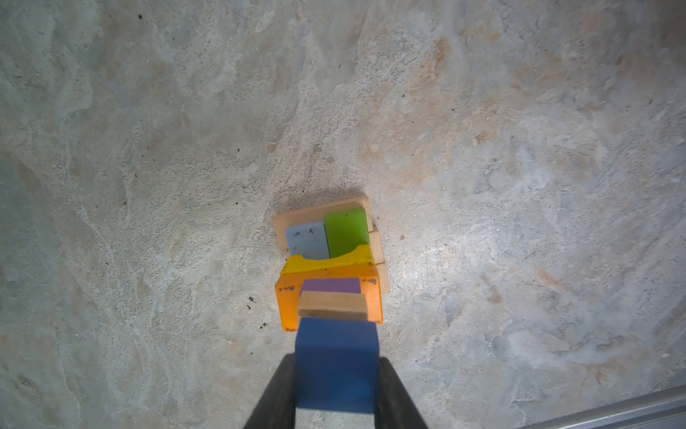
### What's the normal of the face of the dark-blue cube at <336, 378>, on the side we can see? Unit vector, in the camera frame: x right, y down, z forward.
[0.01, 0.11, -0.99]

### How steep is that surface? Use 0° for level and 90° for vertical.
5°

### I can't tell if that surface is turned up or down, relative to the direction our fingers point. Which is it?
Up

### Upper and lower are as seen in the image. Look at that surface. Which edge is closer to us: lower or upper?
Upper

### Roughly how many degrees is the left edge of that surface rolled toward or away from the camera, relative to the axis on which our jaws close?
Away by 3°

